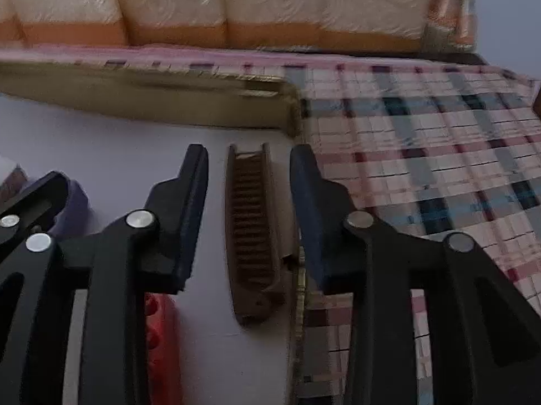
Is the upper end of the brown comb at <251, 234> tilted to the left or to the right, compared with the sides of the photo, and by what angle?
5 deg left
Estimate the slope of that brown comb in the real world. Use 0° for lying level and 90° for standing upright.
2 deg
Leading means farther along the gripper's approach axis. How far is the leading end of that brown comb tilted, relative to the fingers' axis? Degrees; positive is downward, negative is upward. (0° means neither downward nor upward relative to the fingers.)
-16
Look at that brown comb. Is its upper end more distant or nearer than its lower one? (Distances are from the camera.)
more distant
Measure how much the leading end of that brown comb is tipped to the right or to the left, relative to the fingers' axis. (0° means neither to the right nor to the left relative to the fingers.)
3 deg left
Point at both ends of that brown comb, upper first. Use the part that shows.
<244, 144> and <259, 323>
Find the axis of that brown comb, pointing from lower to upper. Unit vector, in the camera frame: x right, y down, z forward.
[-0.11, -0.80, 0.59]
